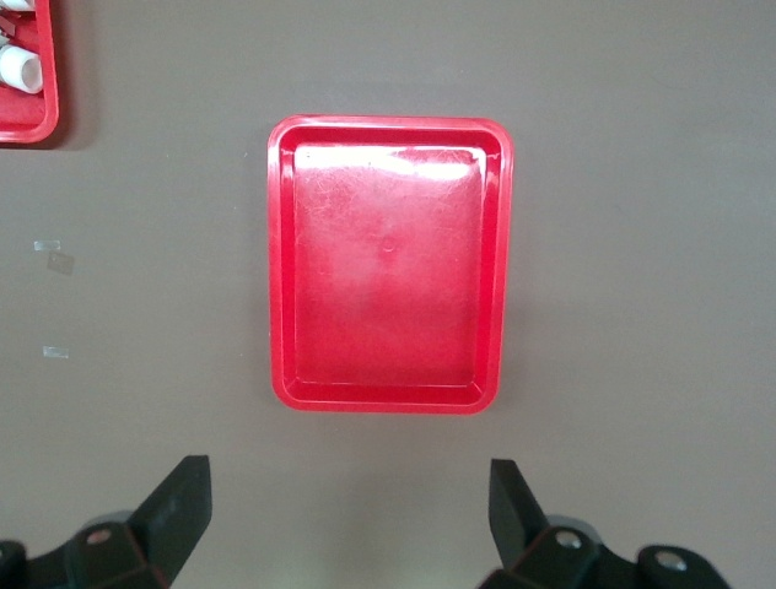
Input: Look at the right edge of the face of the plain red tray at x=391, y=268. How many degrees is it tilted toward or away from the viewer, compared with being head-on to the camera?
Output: 0°
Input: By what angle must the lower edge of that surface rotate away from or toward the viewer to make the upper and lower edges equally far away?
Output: Turn it 7° toward the viewer
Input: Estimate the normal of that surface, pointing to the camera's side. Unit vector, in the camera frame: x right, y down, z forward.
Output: (-0.01, 0.17, -0.99)
